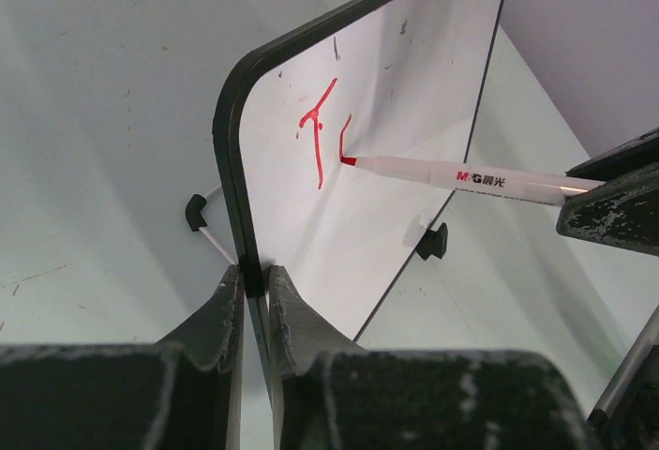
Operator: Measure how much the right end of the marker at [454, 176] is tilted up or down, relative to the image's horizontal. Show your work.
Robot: Ends: right [599, 196]; left [339, 159]
Result: 8 degrees down
